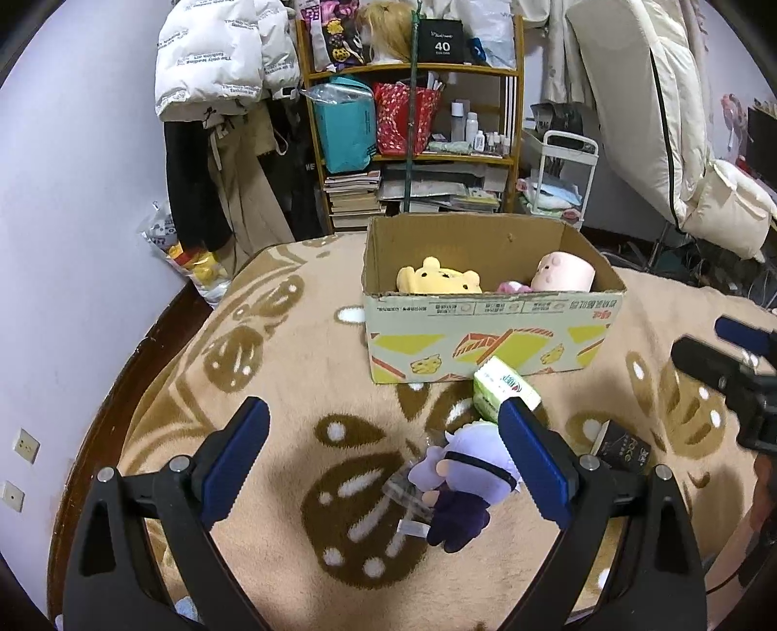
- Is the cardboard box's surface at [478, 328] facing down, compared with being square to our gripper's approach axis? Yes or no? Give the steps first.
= Normal (right, down, forward): [0.00, 0.69, -0.73]
Fingers: [-0.02, -0.26, 0.97]
Result: yes
